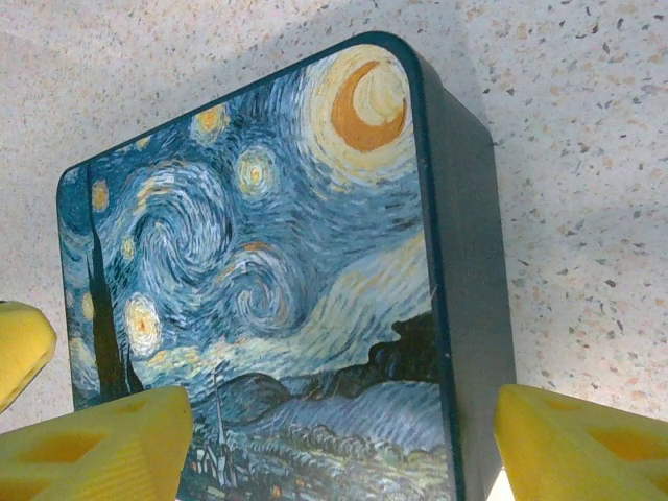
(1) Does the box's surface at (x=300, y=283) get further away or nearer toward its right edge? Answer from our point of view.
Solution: Nearer
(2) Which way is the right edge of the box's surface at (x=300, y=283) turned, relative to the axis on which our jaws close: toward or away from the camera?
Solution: Toward
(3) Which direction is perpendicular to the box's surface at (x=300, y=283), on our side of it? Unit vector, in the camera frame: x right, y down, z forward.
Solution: (-0.56, 0.04, -0.83)
